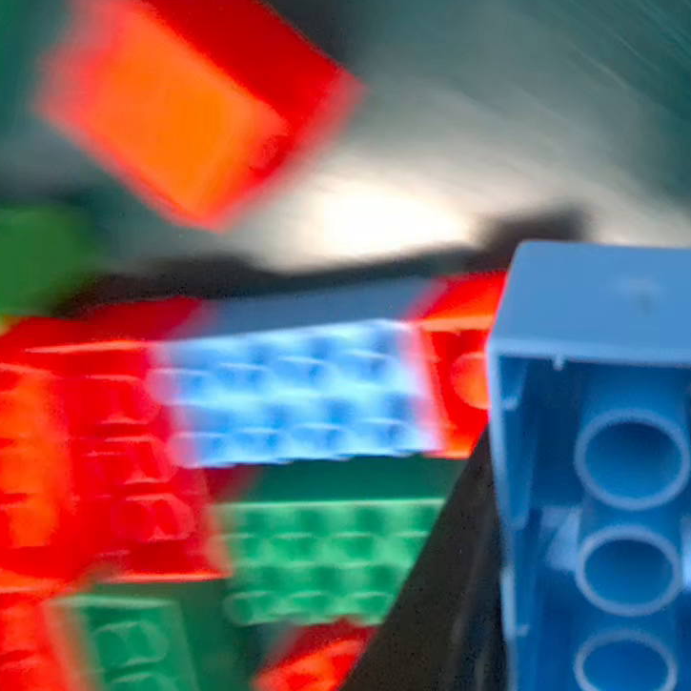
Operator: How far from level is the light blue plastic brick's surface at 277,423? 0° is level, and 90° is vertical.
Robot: 2 degrees.
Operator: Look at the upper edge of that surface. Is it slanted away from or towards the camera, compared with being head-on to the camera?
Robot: Towards.
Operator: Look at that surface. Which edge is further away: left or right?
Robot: Left.
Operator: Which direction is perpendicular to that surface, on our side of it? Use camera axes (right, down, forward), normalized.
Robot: (-0.46, 0.46, -0.76)
